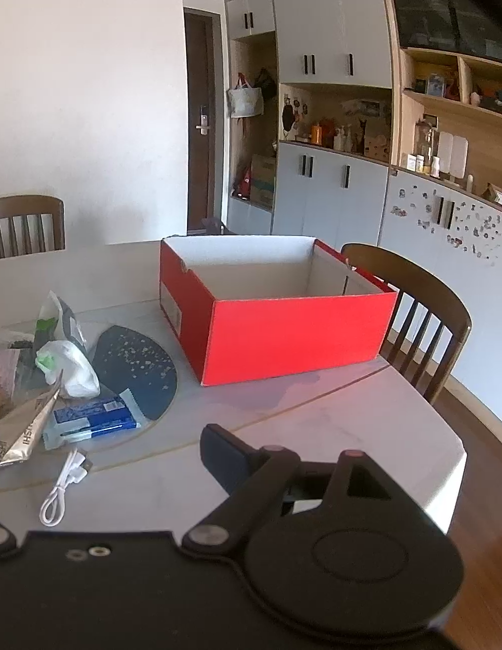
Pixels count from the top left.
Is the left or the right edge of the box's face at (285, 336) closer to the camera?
Left
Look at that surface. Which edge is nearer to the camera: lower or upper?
Upper
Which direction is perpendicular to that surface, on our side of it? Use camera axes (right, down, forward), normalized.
(0.40, 0.55, -0.74)
